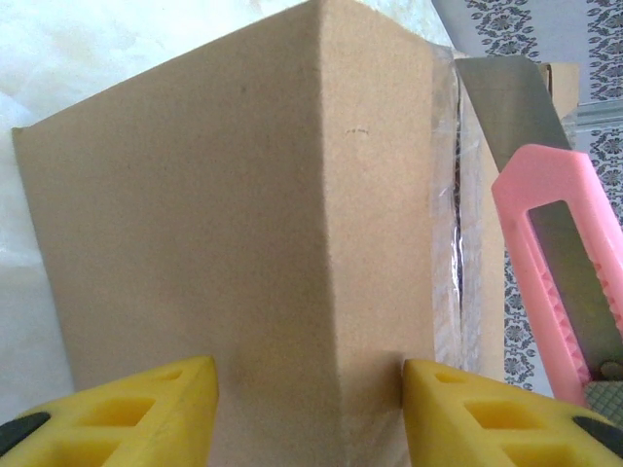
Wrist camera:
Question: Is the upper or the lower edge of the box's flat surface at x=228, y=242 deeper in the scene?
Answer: lower

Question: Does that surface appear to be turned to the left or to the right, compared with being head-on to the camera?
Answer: left

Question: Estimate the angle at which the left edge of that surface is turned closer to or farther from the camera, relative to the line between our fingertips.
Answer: farther by 38 degrees

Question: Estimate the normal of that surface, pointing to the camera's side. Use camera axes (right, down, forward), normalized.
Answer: x=-0.61, y=0.18, z=-0.77

